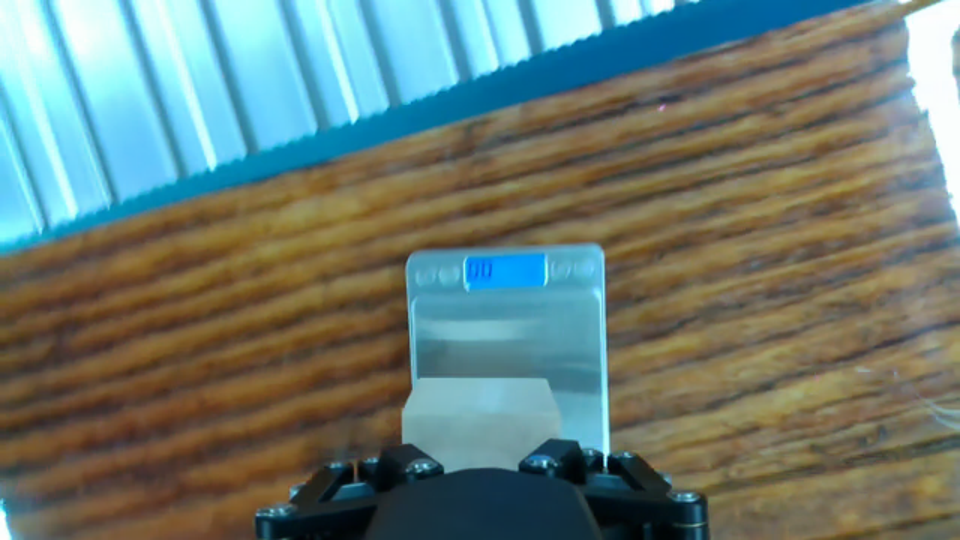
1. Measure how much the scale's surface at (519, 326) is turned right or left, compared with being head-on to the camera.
3 degrees right.
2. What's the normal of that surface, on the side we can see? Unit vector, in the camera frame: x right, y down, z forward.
[0.00, 0.07, -1.00]
